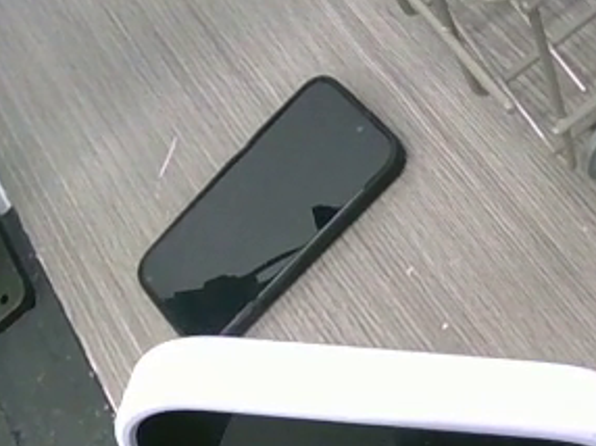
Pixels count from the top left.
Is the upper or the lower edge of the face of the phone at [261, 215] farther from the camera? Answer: The upper edge.
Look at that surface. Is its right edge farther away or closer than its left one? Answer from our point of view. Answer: Closer.
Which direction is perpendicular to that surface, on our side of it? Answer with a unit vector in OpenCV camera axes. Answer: x=-0.44, y=-0.37, z=-0.82
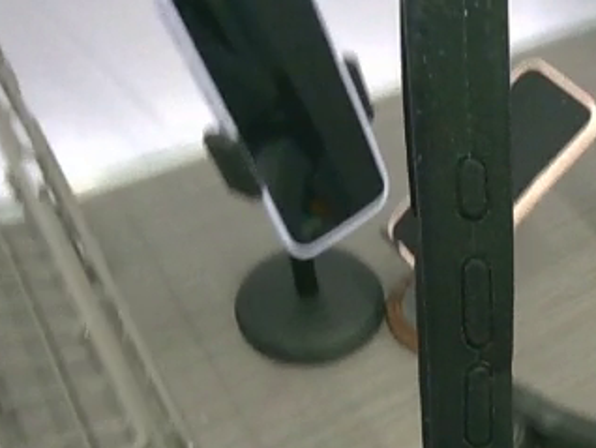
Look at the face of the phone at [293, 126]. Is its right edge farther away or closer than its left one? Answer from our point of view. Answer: Farther away.
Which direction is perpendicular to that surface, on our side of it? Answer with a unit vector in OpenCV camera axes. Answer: x=0.49, y=0.18, z=-0.86
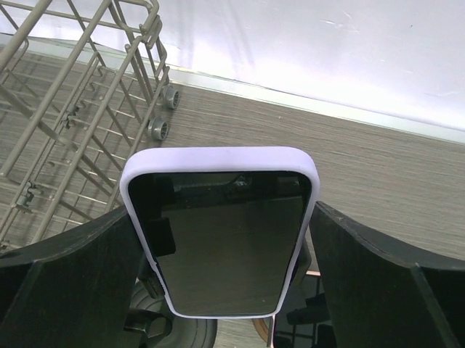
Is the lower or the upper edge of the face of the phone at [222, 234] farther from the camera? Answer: The lower edge.
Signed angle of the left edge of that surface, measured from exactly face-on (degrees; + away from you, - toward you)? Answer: 0
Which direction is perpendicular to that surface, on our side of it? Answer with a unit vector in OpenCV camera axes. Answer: x=0.02, y=0.66, z=-0.75
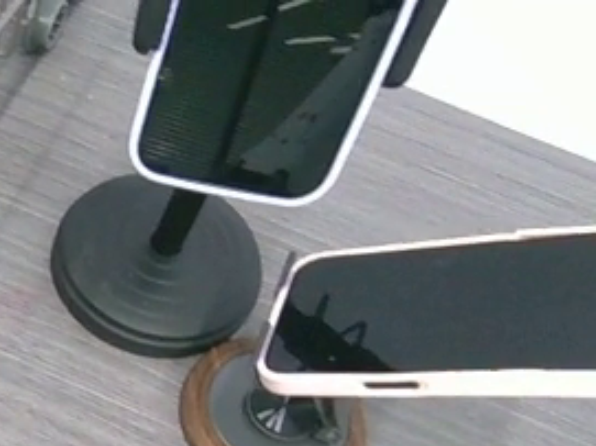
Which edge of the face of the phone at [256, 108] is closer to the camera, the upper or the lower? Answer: The upper edge.
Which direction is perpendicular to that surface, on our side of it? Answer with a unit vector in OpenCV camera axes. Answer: x=0.07, y=0.45, z=-0.89
